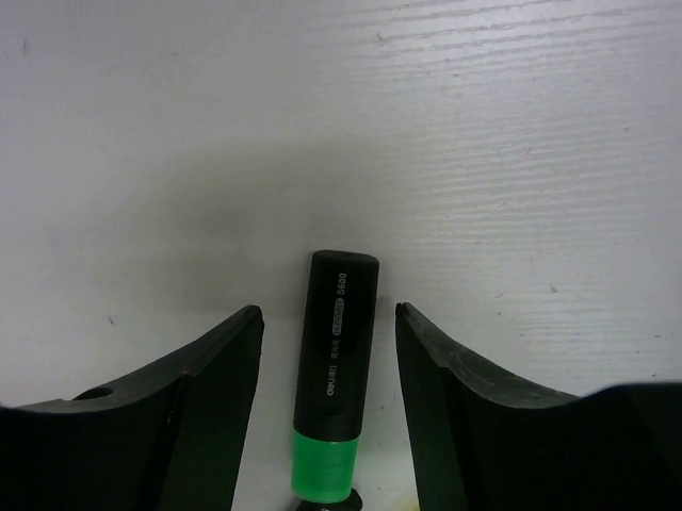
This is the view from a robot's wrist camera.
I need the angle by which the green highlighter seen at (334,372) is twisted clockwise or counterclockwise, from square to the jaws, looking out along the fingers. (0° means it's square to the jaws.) 10° clockwise.
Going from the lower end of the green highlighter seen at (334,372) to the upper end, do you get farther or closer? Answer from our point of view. Closer.
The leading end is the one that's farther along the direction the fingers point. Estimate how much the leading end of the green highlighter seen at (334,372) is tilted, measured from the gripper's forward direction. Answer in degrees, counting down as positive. -55
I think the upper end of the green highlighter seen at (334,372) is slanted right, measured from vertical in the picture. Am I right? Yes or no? Yes.
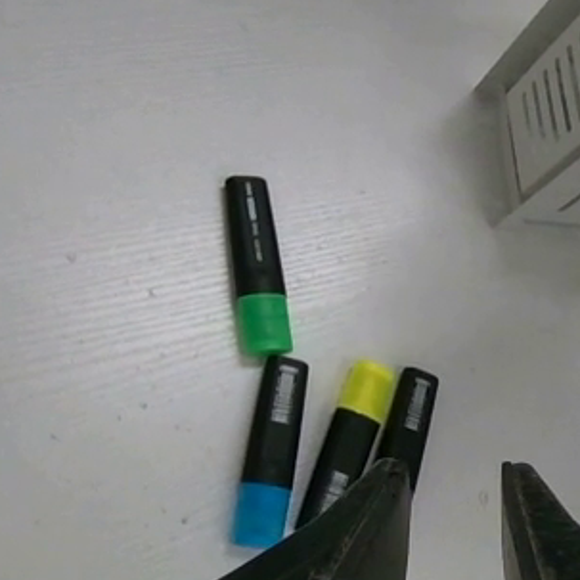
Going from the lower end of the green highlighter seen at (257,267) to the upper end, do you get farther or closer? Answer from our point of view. Farther.
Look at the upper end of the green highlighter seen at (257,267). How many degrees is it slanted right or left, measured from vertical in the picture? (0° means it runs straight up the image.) 6° left.
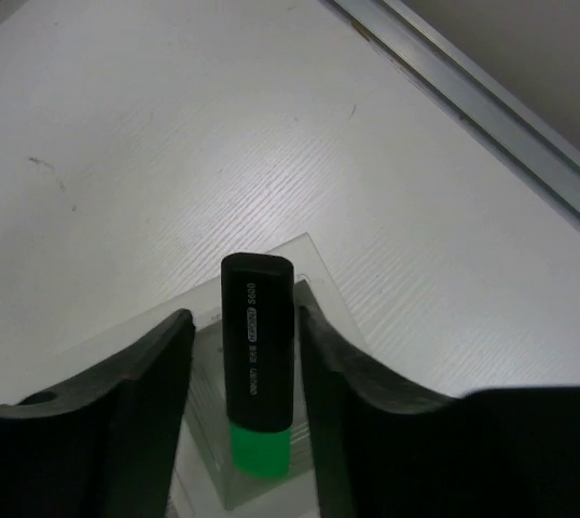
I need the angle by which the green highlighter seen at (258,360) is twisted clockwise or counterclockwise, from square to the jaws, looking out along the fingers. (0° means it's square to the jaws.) 3° counterclockwise.
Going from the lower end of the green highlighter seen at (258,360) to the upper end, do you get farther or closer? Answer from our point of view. Closer.
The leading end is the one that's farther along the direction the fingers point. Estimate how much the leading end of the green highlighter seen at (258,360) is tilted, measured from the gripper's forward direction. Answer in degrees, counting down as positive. -54
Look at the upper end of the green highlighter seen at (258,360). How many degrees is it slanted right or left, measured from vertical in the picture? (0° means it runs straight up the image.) 3° left.
